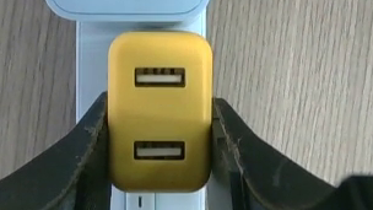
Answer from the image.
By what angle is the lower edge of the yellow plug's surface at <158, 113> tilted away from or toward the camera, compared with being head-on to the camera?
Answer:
8 degrees away from the camera.
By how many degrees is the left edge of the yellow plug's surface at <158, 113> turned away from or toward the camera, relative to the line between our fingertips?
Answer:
1 degree away from the camera.
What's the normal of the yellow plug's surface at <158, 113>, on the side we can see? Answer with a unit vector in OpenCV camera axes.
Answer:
[0.01, 0.12, -0.99]
